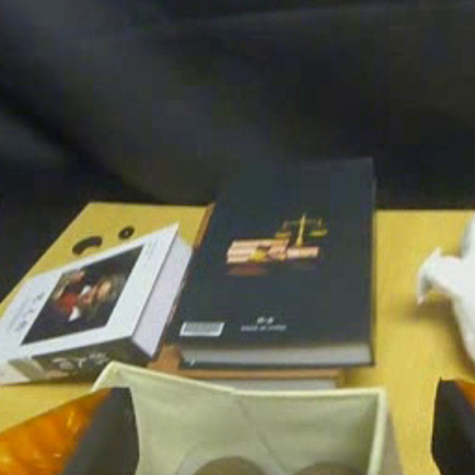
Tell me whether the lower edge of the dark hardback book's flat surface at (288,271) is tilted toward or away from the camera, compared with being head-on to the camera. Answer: Toward the camera
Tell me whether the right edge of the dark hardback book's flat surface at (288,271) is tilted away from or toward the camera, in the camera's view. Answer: Toward the camera
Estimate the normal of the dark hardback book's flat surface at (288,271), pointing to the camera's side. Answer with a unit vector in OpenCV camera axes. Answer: [-0.28, -0.74, -0.62]
